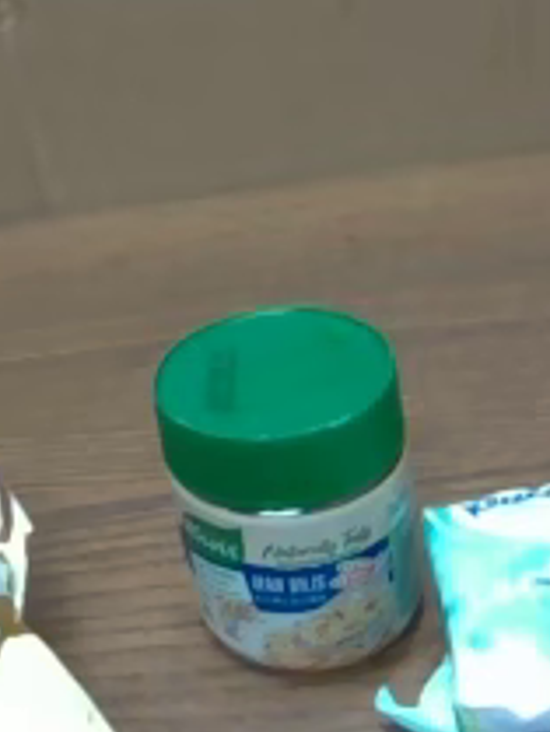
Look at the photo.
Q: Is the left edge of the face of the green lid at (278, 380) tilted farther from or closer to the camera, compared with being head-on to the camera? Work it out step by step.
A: Normal (right, down, forward): [-0.13, -0.82, -0.56]
Result: Farther.
